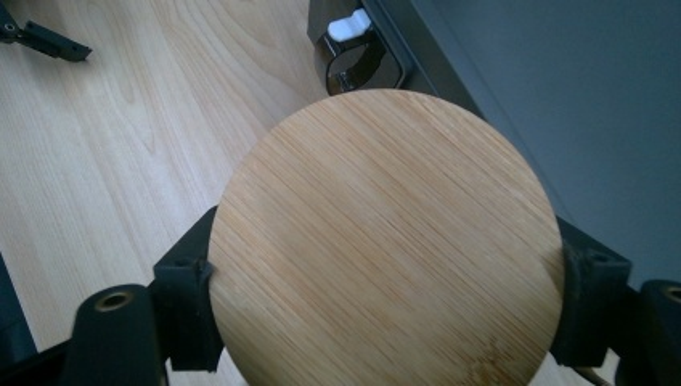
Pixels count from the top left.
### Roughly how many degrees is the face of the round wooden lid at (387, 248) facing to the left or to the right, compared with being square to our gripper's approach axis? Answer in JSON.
{"direction": "none", "degrees": 0}

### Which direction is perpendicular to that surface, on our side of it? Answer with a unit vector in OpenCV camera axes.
x=0.00, y=-0.12, z=-0.99

